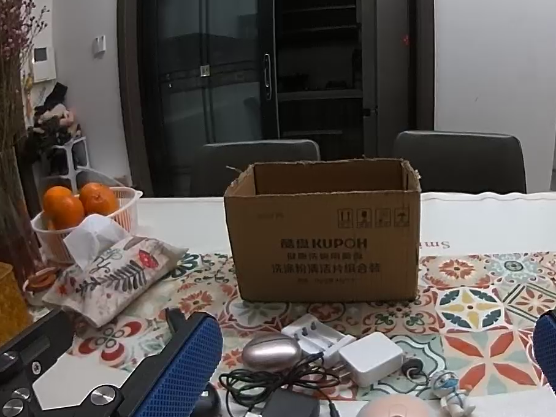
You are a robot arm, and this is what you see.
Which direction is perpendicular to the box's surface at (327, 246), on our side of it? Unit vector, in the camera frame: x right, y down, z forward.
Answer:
(-0.20, 0.38, -0.90)
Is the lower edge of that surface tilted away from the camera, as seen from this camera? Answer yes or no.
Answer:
Yes
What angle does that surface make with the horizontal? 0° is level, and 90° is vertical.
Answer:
89°
